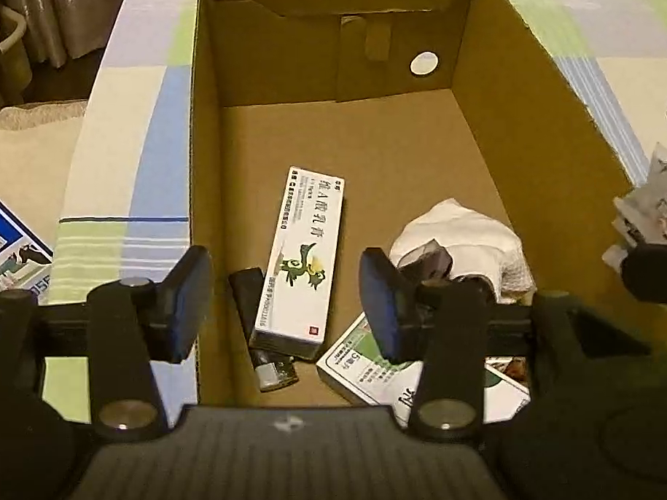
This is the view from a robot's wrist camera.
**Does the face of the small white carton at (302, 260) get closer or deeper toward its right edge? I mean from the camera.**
deeper

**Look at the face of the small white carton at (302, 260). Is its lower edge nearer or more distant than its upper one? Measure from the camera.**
nearer

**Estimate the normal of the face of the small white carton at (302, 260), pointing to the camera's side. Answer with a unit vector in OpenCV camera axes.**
(0.23, -0.55, -0.80)

